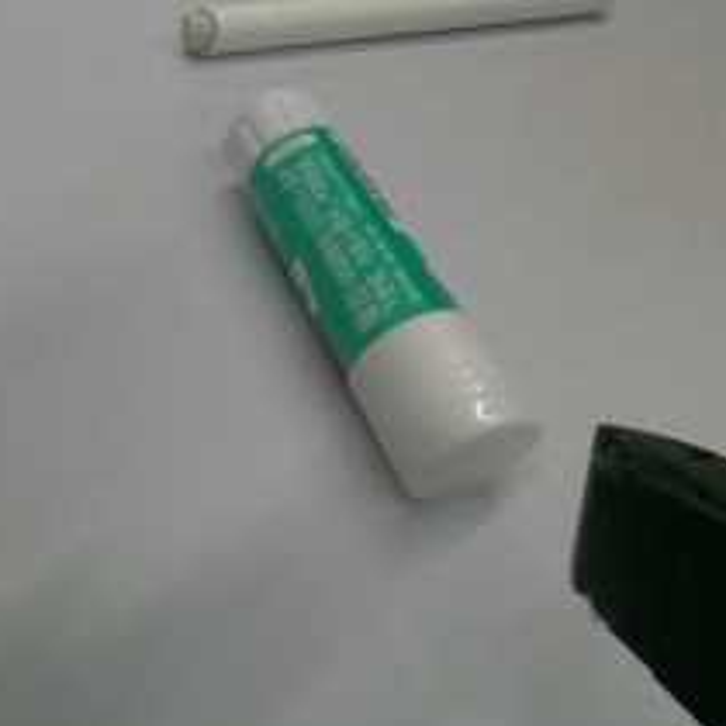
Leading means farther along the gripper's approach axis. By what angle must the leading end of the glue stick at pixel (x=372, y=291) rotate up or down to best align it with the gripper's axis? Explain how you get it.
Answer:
Ends: upper (x=257, y=101); lower (x=486, y=483)
Axis, lower to upper (right, down, forward): x=-0.43, y=-0.79, z=0.44
Fingers: x=-0.25, y=-0.24, z=0.94
Result: Turn it 42 degrees down.
